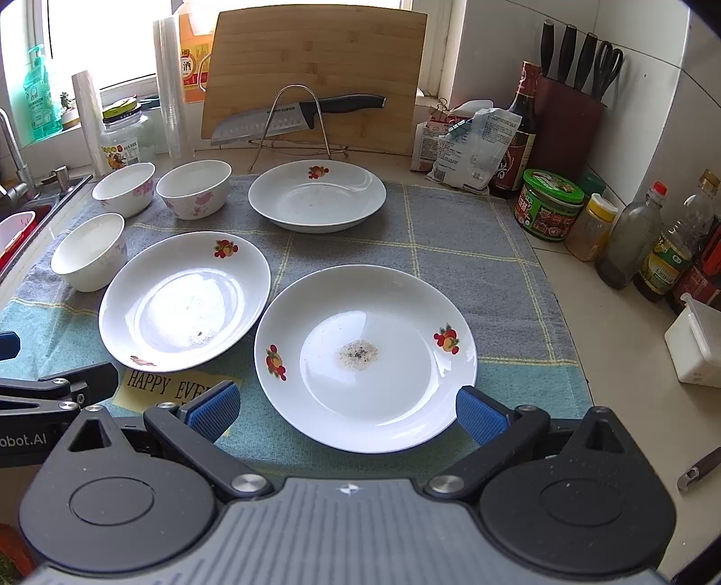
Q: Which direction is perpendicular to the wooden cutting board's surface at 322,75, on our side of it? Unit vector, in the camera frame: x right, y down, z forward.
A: (-0.09, 0.41, -0.91)
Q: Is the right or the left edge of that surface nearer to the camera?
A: right
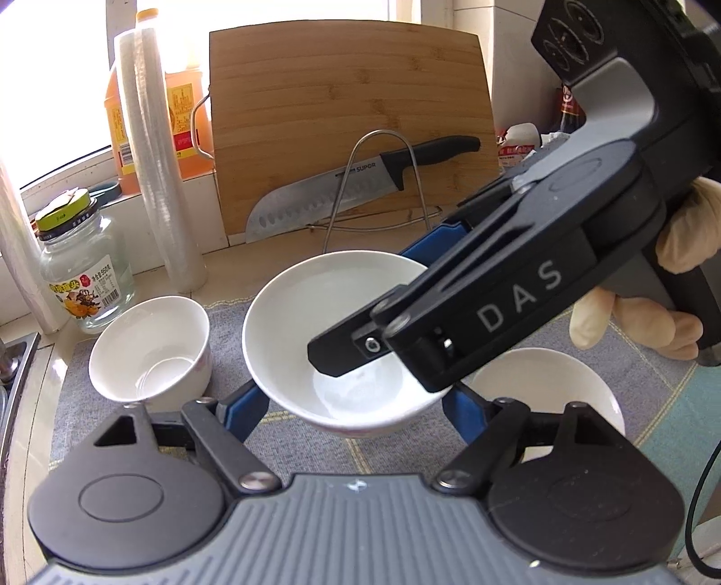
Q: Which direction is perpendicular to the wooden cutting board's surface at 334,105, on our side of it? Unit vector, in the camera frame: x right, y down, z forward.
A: (0.27, 0.24, -0.93)
